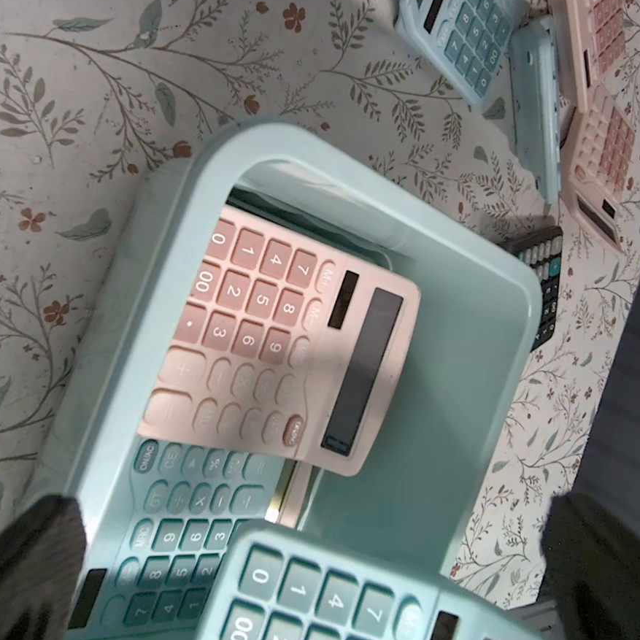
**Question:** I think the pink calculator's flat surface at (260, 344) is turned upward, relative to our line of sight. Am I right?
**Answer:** No.

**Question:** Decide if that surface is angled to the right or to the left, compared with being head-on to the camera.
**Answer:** Right.

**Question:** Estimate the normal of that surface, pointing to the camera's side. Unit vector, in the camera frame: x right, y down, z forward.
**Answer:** [0.46, 0.29, -0.84]

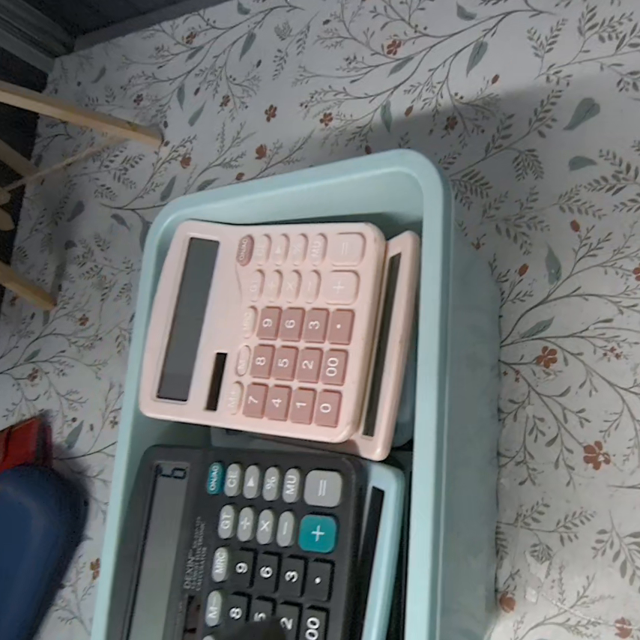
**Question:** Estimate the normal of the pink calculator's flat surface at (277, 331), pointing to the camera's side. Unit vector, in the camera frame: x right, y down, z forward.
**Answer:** [-0.63, -0.24, -0.74]

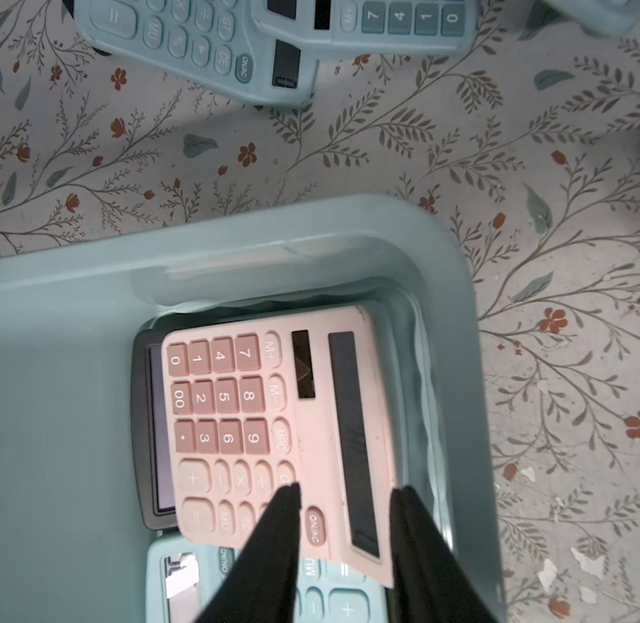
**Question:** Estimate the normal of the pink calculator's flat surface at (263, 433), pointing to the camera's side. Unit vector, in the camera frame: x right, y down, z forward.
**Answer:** [-0.42, 0.00, -0.91]

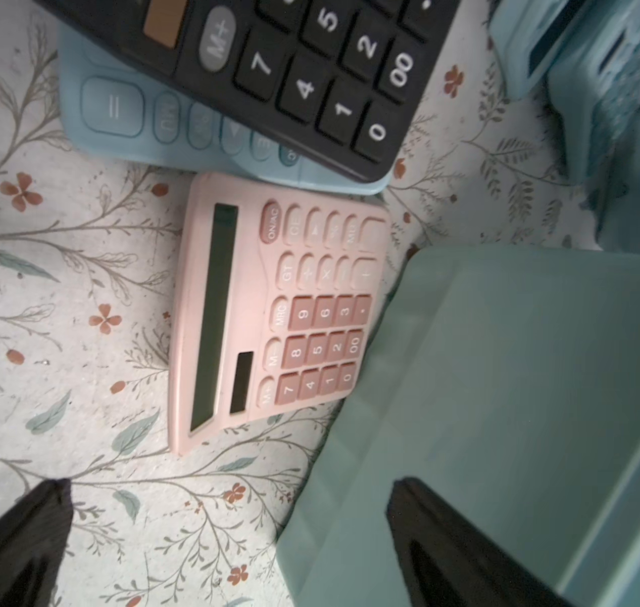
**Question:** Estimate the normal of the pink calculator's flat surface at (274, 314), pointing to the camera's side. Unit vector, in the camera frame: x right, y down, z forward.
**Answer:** [0.71, 0.27, -0.65]

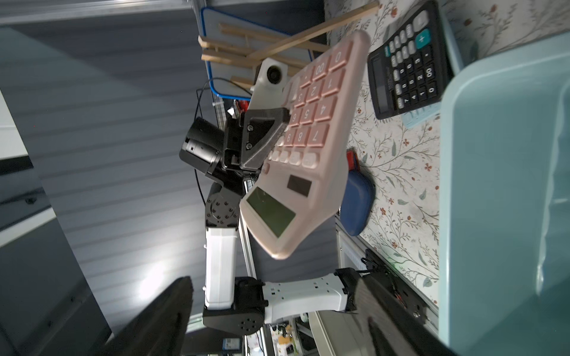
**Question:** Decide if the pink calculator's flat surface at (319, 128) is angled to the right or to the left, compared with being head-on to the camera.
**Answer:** Left.

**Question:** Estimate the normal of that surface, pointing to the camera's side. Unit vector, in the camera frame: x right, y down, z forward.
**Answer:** [-0.85, -0.26, -0.46]

